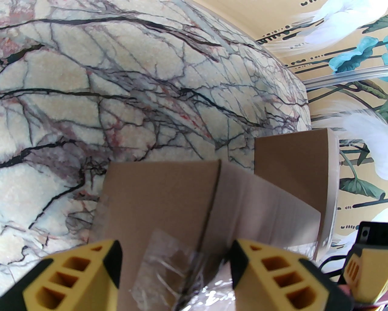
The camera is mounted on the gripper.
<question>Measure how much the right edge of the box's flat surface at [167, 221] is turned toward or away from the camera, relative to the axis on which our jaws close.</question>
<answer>51° toward</answer>
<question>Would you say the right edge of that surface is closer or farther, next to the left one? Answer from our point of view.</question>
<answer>Closer</answer>
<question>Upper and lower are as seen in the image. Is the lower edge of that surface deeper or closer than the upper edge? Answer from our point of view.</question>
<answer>Closer</answer>
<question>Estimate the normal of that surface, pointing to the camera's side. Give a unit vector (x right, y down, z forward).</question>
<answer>[-0.70, -0.36, -0.62]</answer>
